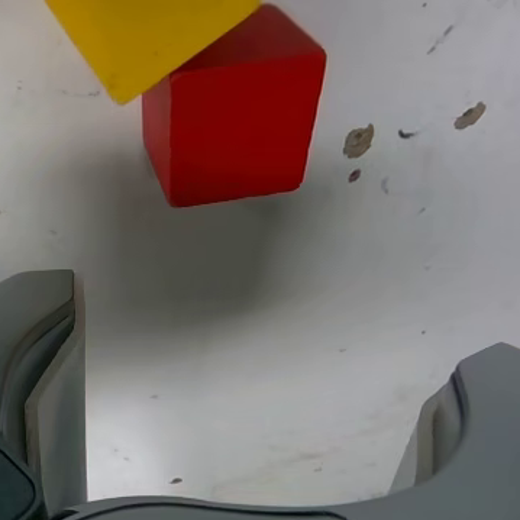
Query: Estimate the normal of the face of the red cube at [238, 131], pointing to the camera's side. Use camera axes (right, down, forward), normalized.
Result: (0.33, 0.63, -0.70)
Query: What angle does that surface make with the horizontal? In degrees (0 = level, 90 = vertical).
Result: 1°.
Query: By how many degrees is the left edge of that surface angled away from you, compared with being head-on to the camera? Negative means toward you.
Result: -21
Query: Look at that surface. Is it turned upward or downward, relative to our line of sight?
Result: Down.
